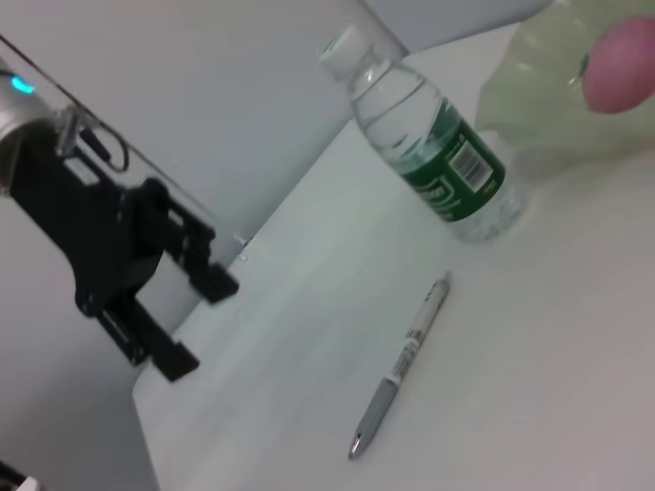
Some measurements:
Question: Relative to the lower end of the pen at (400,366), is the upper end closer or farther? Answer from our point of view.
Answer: farther

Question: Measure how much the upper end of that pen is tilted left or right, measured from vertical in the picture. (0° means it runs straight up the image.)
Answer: 28° right

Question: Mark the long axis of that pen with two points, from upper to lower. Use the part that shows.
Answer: (447,277) and (351,460)

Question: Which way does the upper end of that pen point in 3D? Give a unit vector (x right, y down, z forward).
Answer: (0.49, -0.78, 0.38)

